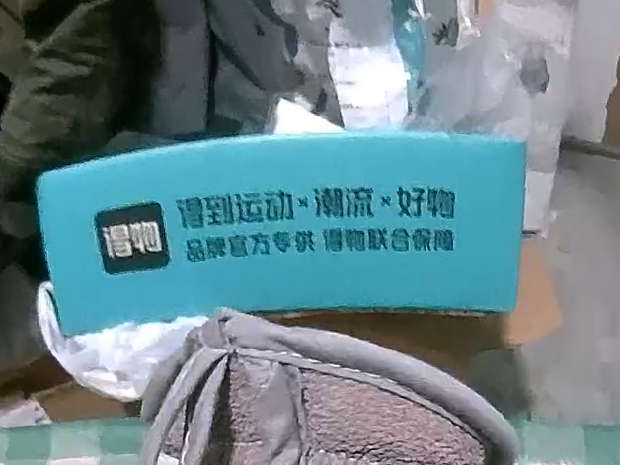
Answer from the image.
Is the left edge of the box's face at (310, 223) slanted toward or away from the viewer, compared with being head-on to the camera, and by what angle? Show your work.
Normal (right, down, forward): x=-0.05, y=0.22, z=-0.97
Result: 3 degrees away from the viewer.
